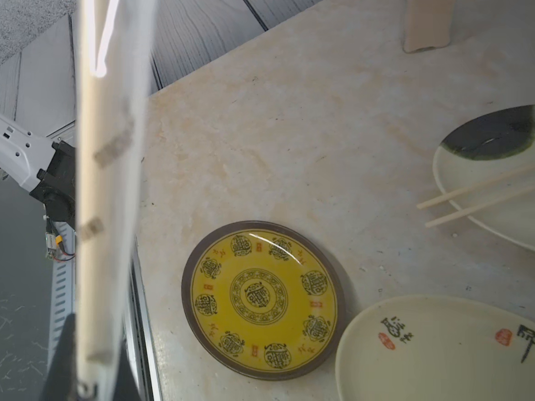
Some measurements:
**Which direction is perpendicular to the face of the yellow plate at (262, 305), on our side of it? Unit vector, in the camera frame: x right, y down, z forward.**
[-0.15, -0.53, -0.83]

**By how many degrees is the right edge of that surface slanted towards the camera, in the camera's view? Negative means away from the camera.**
9

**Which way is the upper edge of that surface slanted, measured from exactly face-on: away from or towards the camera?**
away from the camera

